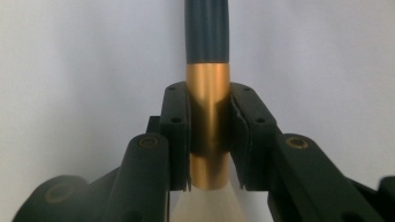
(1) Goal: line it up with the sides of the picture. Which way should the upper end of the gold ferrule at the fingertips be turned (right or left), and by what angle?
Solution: Turn it 2° right.
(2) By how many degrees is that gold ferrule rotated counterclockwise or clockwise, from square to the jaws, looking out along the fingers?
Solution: 3° counterclockwise.
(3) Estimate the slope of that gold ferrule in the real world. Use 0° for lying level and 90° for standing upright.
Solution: 14°.
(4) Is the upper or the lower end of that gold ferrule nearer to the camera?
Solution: Upper.
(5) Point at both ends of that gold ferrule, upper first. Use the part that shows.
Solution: (207, 64) and (211, 189)
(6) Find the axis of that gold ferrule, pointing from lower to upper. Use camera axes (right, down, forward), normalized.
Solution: [-0.03, -0.97, -0.25]
